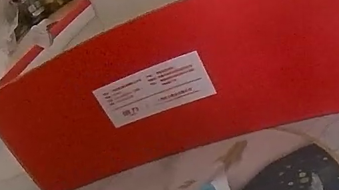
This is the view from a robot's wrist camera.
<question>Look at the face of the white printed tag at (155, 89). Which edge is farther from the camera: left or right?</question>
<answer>The left edge.</answer>
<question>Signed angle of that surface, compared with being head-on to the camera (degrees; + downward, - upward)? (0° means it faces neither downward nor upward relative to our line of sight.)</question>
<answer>35</answer>
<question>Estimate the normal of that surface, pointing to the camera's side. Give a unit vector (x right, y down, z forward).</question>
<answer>x=-0.23, y=0.57, z=-0.79</answer>
